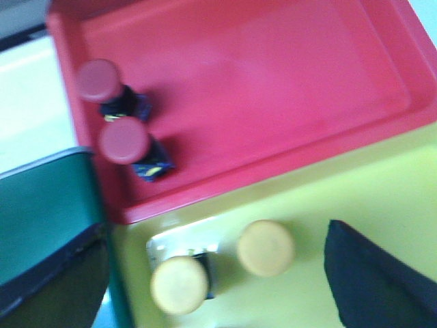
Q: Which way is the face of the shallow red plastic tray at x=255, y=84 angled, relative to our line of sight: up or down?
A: up
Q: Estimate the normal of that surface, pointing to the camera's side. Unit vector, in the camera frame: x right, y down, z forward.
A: x=-0.11, y=-0.22, z=-0.97
